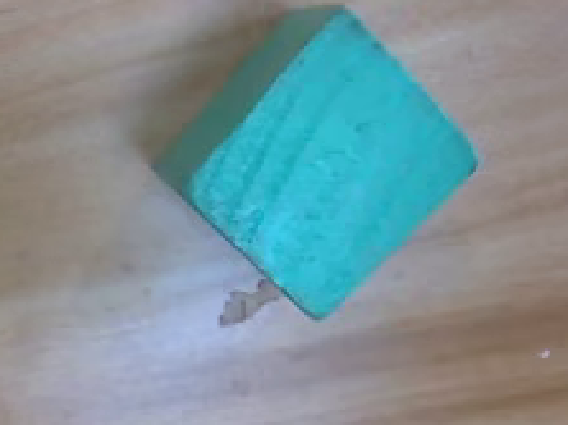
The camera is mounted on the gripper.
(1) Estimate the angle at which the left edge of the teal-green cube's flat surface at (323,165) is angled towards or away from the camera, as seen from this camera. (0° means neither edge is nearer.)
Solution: towards by 15 degrees
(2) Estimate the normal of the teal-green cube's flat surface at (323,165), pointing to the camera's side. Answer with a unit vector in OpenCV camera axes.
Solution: x=0.23, y=0.13, z=-0.96
